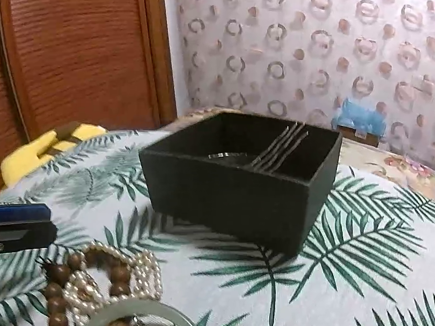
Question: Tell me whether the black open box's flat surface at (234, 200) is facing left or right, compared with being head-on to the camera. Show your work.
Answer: Normal (right, down, forward): (-0.51, 0.40, -0.76)
Result: left

